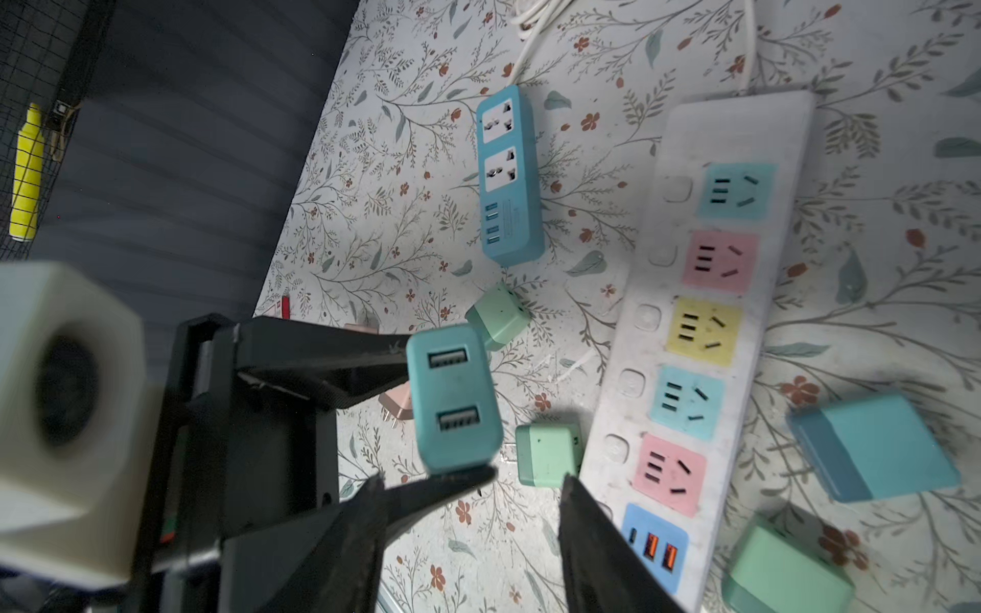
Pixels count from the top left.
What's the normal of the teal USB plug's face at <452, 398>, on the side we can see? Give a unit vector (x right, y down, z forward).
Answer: x=0.10, y=-0.46, z=-0.88
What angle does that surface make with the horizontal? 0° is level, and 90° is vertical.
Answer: 40 deg
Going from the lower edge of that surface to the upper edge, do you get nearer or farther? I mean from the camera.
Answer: Farther
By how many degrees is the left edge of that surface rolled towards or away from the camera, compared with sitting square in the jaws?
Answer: 3 deg towards
